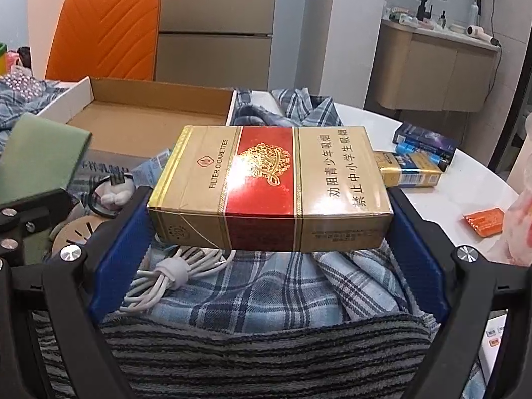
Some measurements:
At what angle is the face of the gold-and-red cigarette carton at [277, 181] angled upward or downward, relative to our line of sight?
45 degrees upward

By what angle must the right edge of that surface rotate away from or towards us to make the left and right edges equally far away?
0 degrees

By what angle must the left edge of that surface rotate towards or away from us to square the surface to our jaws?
turn it 1 degree towards us

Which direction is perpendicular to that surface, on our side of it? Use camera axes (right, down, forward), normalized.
x=-0.03, y=-0.67, z=-0.75

